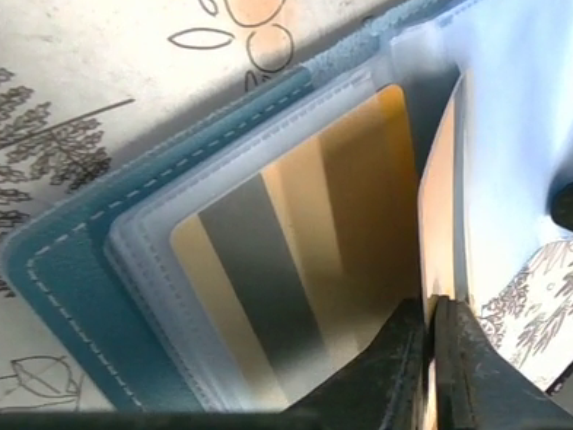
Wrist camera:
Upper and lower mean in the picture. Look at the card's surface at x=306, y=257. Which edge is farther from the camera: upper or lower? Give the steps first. Normal (right, down, forward): x=0.60, y=0.33, z=-0.73
Result: Lower
